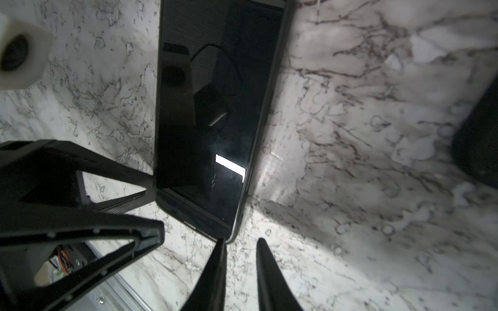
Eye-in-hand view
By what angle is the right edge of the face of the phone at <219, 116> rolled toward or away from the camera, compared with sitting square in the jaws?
25 degrees toward.

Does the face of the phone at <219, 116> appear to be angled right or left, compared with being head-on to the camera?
Left.

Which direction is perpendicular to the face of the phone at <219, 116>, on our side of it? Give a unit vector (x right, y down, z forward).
[-0.38, 0.23, -0.89]

